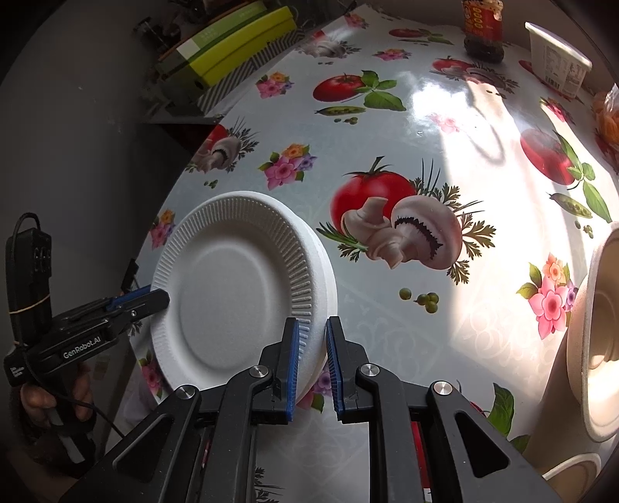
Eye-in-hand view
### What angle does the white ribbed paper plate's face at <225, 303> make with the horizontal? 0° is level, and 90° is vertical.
5°

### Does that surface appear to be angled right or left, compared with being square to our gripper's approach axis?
Left

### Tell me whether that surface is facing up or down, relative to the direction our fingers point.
Up

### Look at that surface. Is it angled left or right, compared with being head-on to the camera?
Left

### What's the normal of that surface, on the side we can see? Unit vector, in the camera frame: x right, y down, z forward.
x=-0.39, y=-0.27, z=-0.88

